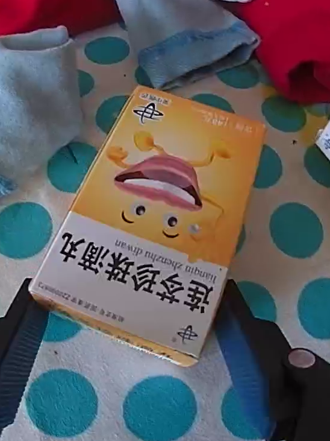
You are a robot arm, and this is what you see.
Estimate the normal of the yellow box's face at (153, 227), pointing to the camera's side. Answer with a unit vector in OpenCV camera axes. x=0.08, y=-0.43, z=-0.90
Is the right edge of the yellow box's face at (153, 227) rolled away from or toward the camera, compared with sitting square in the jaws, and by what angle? Toward the camera by 1 degree.
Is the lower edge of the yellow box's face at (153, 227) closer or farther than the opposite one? Closer.
